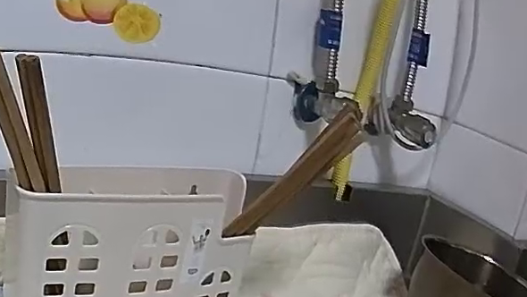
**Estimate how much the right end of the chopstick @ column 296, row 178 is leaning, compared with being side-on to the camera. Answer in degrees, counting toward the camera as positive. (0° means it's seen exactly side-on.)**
13

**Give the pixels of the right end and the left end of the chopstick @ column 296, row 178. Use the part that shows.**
column 363, row 115 and column 226, row 240

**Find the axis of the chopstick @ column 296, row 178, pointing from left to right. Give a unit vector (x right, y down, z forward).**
(0.71, -0.67, -0.23)

